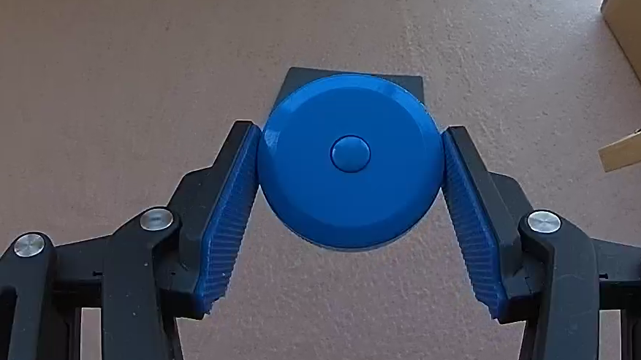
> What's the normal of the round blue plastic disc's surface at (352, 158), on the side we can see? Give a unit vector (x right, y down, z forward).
[-0.06, -0.19, -0.98]
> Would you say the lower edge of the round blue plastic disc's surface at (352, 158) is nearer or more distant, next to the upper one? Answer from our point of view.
nearer
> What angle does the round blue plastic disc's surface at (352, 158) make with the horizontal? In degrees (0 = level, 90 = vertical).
16°
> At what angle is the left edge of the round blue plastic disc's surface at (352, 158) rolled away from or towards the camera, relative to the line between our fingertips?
away by 1°
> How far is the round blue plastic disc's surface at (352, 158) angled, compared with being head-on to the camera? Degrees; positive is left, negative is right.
0
